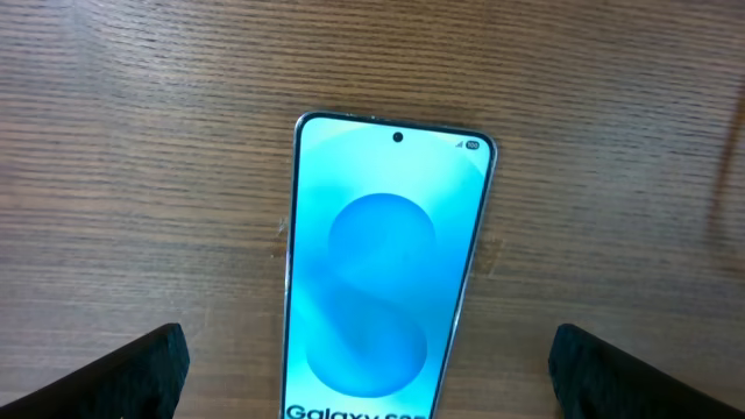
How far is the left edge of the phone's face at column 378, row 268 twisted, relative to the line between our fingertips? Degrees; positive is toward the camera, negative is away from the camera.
1
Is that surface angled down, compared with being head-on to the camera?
yes
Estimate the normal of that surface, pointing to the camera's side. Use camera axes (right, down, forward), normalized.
(0.01, 0.32, -0.95)
